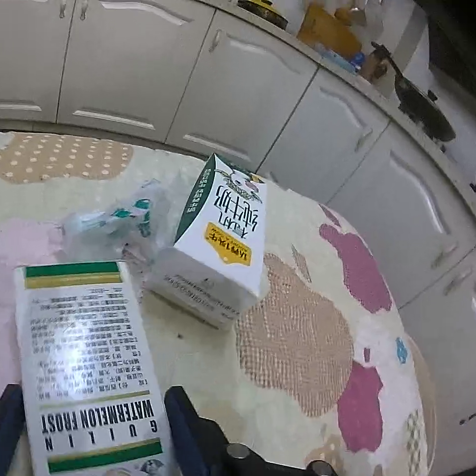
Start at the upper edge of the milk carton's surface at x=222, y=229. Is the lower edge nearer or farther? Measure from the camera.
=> Nearer
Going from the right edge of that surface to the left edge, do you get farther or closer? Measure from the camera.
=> Closer
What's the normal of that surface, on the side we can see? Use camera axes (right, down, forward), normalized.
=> [0.55, -0.63, -0.55]
